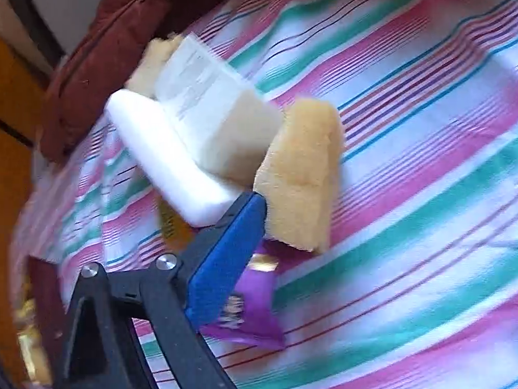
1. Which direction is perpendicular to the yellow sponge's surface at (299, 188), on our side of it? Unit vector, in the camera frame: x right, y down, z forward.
(0.02, 0.12, -0.99)
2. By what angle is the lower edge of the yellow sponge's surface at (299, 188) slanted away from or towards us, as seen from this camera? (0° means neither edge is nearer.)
away by 6 degrees
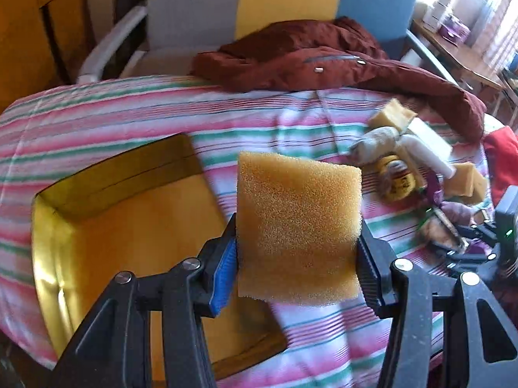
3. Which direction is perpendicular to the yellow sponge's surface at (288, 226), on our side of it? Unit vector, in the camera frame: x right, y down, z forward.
(-0.20, 0.04, -0.98)
